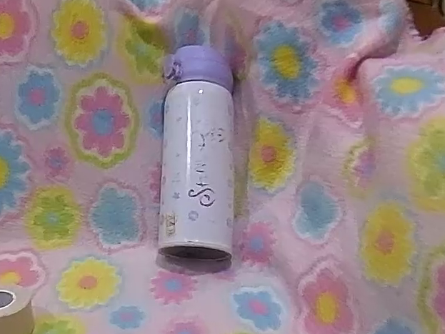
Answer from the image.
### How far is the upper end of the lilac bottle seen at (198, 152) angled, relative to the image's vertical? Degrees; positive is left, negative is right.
-3

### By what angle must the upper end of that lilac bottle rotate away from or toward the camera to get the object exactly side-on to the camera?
turn it toward the camera by 25 degrees

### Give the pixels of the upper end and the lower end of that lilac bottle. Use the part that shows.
(202, 44) and (190, 260)

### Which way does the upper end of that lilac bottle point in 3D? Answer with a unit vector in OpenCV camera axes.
(0.05, -0.92, 0.39)

